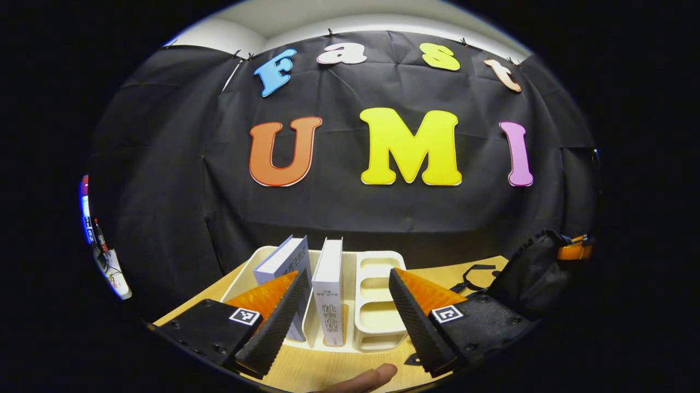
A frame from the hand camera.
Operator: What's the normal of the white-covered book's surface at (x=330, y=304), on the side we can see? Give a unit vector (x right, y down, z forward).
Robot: [0.02, 0.07, -1.00]
